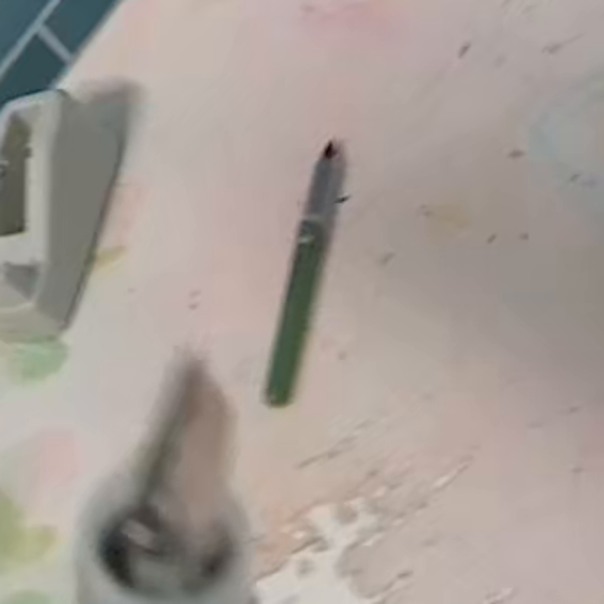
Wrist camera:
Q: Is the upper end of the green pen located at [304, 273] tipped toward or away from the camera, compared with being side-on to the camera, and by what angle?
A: away by 25 degrees
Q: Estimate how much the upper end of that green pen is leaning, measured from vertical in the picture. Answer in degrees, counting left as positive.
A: -12
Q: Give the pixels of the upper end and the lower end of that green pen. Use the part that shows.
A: [333, 141] and [275, 408]
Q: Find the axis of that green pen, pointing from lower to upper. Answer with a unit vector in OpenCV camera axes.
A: x=0.22, y=-0.89, z=0.39
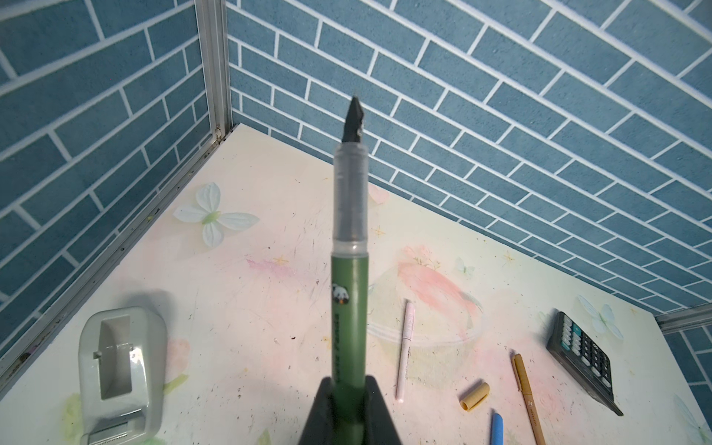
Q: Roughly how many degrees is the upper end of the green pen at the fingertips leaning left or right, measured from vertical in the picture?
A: right by 1 degree
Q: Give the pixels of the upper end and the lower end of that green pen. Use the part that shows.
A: [352, 96] and [347, 444]
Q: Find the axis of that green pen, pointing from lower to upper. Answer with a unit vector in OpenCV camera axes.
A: x=0.01, y=-1.00, z=0.01
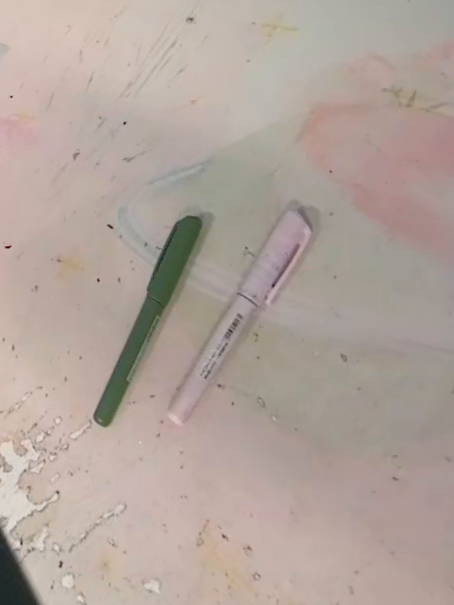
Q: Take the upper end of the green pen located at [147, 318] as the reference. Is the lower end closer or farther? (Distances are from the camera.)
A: closer
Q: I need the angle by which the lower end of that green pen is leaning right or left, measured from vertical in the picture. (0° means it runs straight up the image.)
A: left by 24 degrees
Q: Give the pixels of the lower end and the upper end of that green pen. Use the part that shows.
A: [100, 425] and [192, 214]
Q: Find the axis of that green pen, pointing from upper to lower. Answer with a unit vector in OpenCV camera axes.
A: x=-0.41, y=0.89, z=-0.20
